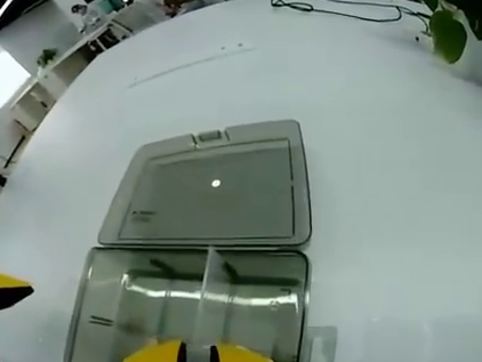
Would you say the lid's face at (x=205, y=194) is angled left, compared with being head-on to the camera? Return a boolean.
True
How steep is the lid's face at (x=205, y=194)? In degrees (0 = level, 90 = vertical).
3°
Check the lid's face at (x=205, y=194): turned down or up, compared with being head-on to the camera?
Up
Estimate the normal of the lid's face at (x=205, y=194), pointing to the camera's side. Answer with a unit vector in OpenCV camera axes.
x=-0.23, y=-0.63, z=-0.74
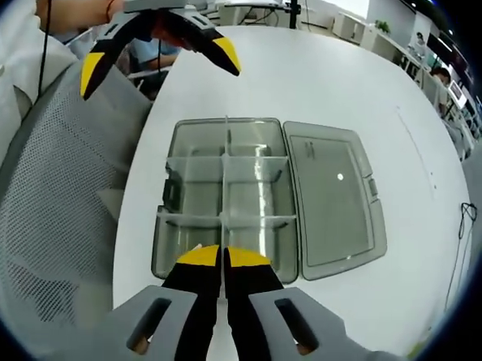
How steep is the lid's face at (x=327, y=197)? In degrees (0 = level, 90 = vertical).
3°
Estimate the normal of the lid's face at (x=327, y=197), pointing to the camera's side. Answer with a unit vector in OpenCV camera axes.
x=0.07, y=-0.40, z=-0.91
